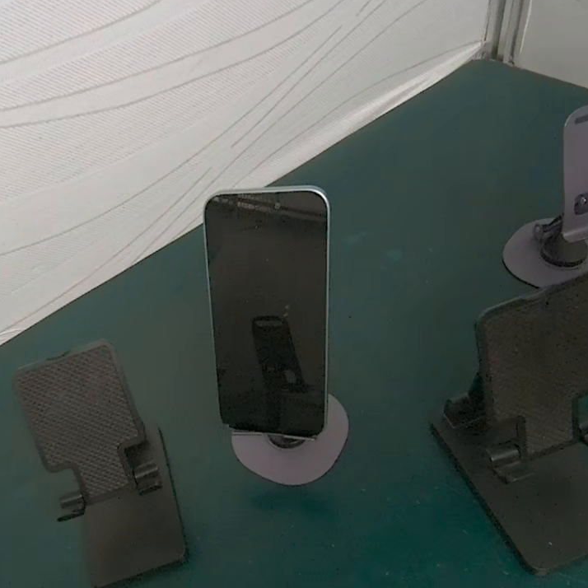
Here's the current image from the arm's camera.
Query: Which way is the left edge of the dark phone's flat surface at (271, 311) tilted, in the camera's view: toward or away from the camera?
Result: away
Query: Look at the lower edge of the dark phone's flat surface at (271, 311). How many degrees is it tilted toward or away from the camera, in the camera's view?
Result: 22 deg away
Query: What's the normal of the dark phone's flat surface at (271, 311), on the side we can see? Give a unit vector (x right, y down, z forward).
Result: [-0.15, 0.33, -0.93]
